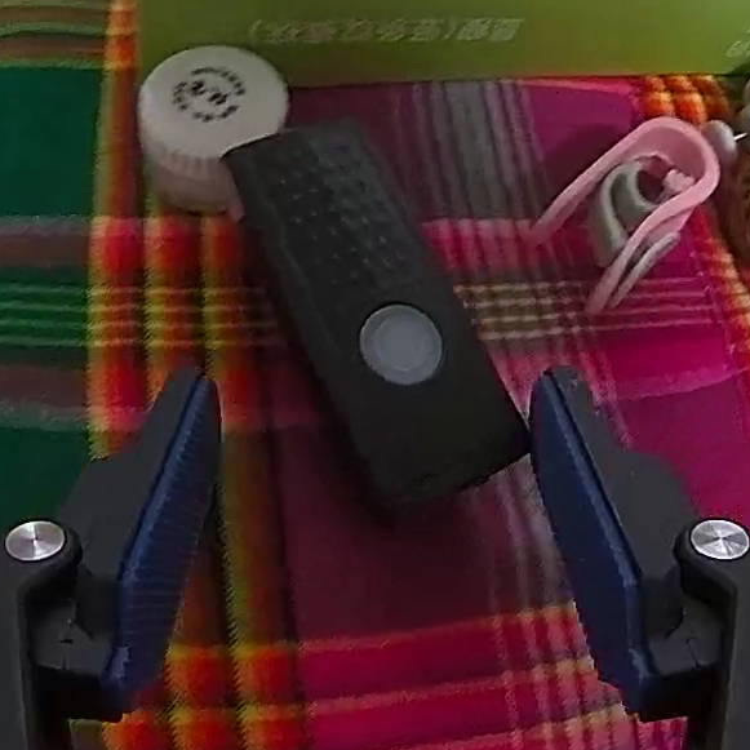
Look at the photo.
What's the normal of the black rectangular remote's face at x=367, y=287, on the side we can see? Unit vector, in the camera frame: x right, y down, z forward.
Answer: x=0.14, y=-0.31, z=-0.94
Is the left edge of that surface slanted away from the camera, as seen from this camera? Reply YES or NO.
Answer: NO
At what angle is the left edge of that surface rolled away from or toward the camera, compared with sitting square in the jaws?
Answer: 7 degrees toward
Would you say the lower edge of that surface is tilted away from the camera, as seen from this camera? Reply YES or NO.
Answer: NO
